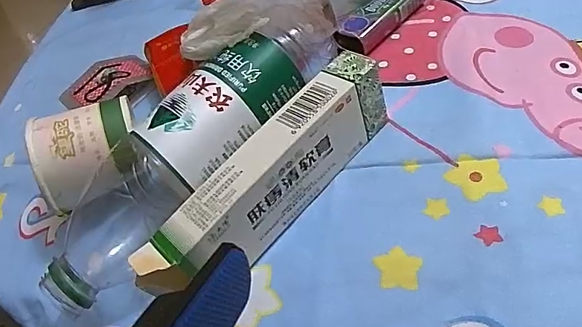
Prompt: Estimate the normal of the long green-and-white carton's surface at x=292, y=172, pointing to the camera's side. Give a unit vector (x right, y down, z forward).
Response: x=0.68, y=0.40, z=-0.61

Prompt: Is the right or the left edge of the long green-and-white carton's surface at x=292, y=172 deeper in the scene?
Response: Right

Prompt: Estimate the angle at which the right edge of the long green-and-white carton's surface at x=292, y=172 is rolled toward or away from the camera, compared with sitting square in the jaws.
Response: Away by 57°

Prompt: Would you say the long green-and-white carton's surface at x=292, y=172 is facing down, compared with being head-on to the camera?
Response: Yes

